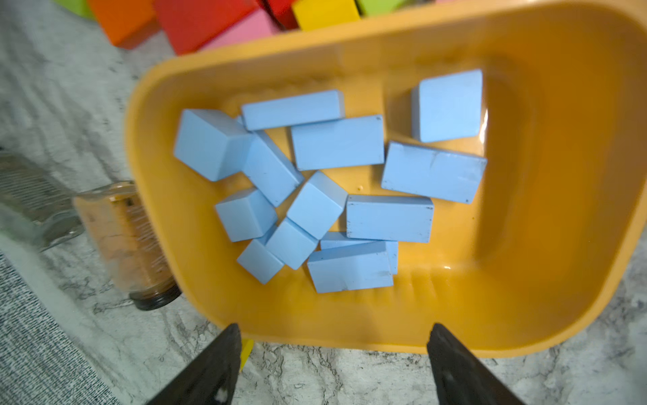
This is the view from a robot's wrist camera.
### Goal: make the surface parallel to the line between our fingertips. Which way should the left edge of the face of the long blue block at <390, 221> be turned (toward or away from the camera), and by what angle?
turn it 9° toward the camera

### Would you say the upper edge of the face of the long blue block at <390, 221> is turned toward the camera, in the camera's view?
yes

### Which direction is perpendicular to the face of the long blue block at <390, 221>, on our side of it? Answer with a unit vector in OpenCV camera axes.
x=-0.19, y=0.39, z=-0.90

